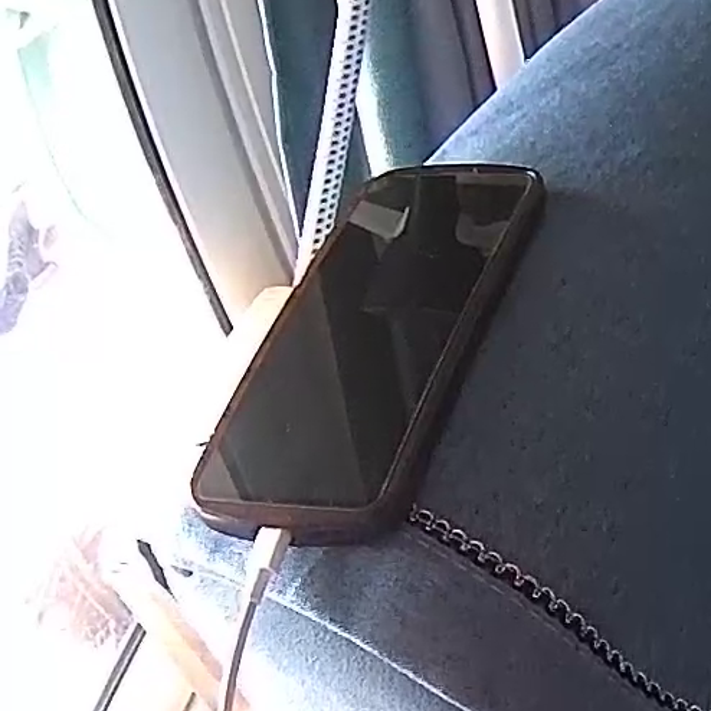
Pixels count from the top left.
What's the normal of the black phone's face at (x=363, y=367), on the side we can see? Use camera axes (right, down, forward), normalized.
[-0.27, -0.72, -0.64]
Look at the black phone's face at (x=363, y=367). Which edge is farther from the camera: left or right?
the left edge
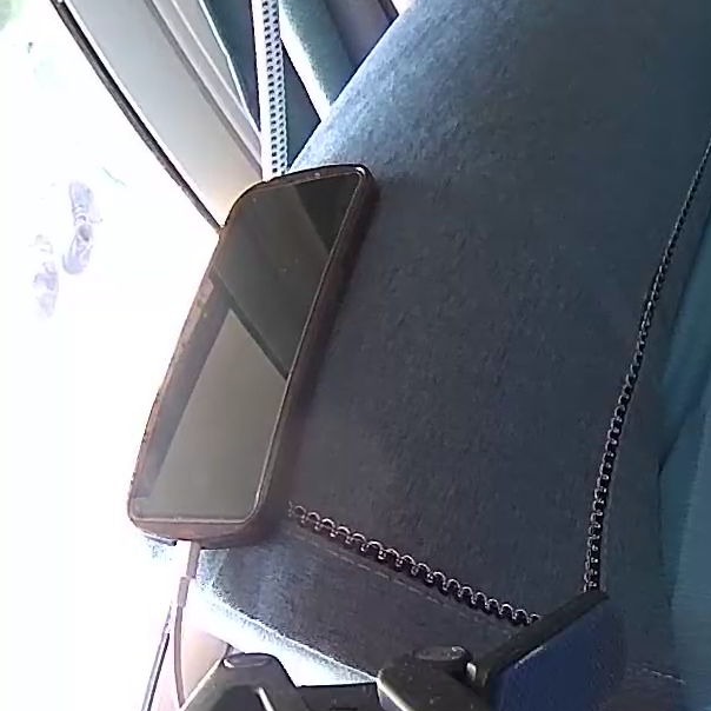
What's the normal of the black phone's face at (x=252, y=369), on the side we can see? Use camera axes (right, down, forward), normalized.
[-0.44, -0.55, -0.71]
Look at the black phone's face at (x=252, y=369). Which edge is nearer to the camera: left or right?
the right edge
